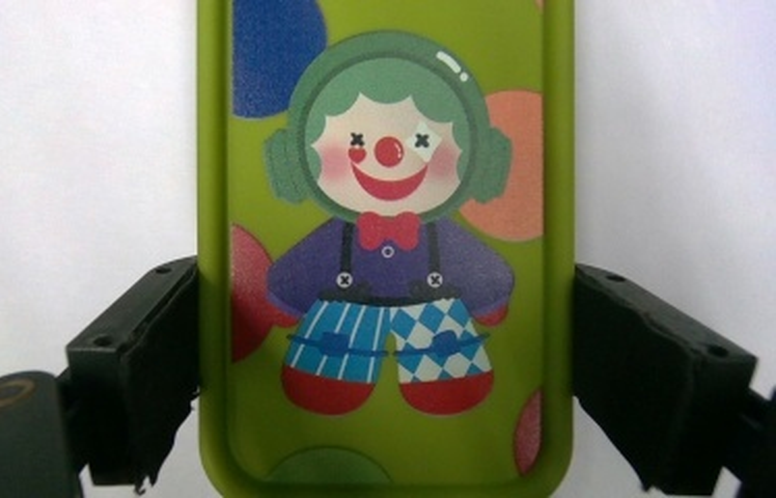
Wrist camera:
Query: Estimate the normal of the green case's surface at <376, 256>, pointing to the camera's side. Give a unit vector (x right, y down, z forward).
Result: x=0.13, y=0.01, z=-0.99
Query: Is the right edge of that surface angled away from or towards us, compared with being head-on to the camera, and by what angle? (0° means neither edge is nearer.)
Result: 6 deg away from us
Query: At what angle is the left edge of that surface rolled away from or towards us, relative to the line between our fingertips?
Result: 1 deg towards us
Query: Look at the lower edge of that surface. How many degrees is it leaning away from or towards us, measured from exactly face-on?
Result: 2 deg away from us
